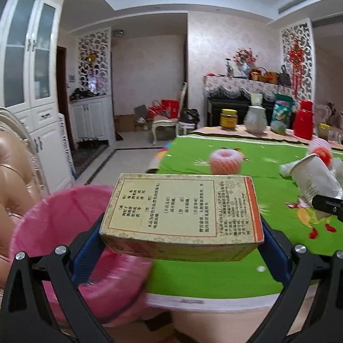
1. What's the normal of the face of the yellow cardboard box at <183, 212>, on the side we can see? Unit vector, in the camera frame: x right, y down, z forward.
(-0.07, -0.68, -0.73)
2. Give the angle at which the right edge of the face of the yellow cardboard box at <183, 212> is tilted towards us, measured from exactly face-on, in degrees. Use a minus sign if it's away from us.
1
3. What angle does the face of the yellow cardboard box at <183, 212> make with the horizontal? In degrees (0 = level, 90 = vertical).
19 degrees.
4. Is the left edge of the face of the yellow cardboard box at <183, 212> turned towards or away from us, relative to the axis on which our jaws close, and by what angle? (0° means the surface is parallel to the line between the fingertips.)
Away by 3 degrees.
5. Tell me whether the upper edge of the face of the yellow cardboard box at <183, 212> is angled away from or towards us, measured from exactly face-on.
Away.
